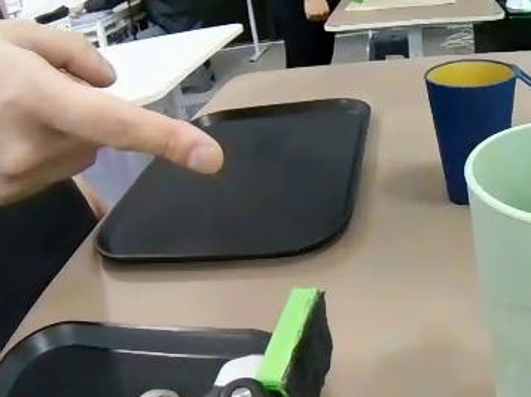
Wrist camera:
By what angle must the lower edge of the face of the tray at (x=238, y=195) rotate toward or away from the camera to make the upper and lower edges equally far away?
Turn it away from the camera by 62 deg
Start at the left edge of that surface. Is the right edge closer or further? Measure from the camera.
Closer
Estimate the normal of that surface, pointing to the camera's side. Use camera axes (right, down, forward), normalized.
(-0.22, -0.86, -0.47)
